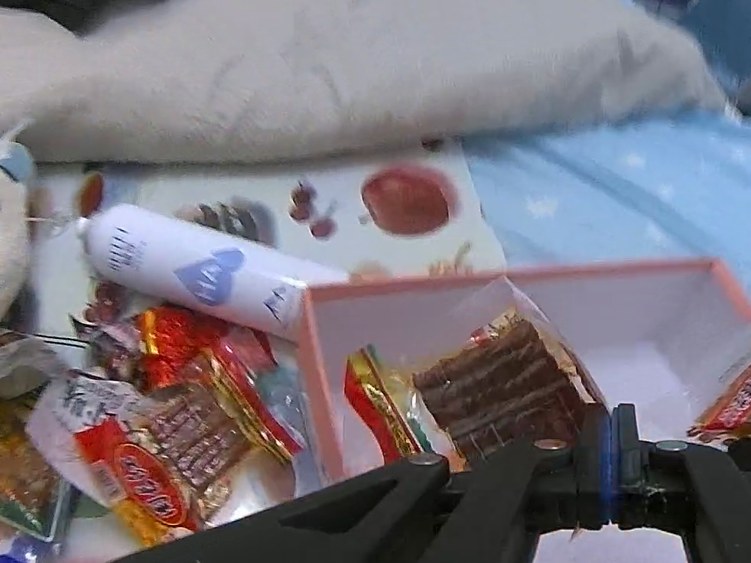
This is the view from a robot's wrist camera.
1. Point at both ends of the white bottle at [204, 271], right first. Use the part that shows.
[337, 314] and [78, 223]
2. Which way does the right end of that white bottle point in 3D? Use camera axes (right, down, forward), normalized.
x=0.96, y=0.29, z=-0.01
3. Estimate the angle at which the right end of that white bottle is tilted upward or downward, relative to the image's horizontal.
19° downward
